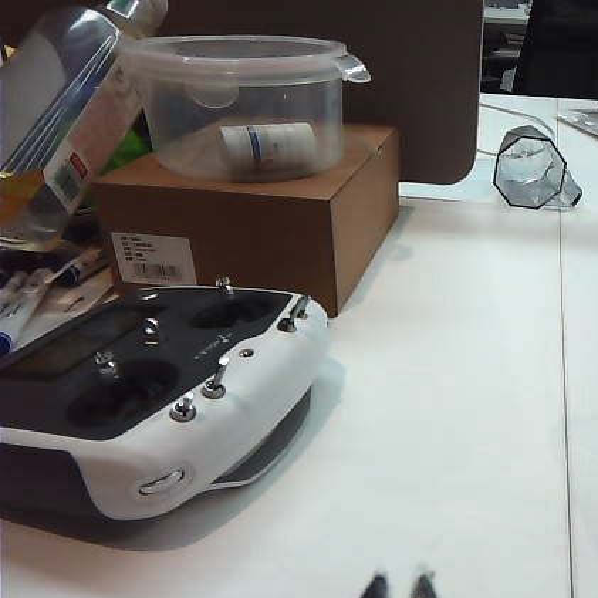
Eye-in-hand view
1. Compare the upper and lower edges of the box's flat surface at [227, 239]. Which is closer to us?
the upper edge
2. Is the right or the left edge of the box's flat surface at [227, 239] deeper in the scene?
the left edge
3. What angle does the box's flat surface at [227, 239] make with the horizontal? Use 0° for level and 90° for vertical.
89 degrees
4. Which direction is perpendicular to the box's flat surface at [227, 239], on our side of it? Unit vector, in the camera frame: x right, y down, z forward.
[-0.33, 0.43, -0.84]
